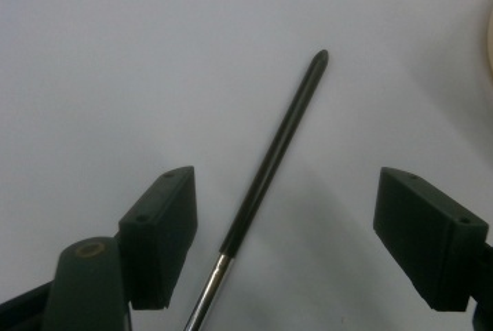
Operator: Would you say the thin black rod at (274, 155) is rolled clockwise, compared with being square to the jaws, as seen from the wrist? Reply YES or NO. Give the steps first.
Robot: Ends: upper (325, 50); lower (226, 255)
Axis, lower to upper (right, down, forward): x=0.44, y=-0.89, z=0.09
Fingers: x=0.03, y=-0.29, z=0.96
Result: YES
